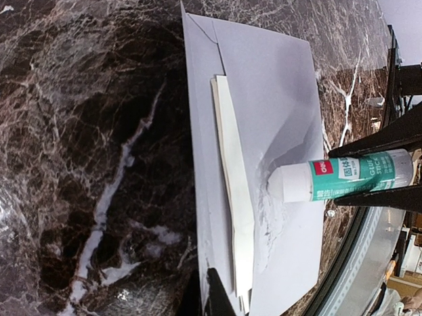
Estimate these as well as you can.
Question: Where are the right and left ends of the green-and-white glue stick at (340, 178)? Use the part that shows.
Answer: (412, 165) and (267, 188)

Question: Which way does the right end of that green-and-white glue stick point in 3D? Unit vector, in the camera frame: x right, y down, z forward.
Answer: [0.97, -0.12, -0.22]

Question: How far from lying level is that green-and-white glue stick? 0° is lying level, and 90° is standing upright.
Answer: 46 degrees

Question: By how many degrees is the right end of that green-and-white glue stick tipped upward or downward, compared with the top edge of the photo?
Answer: 9 degrees upward

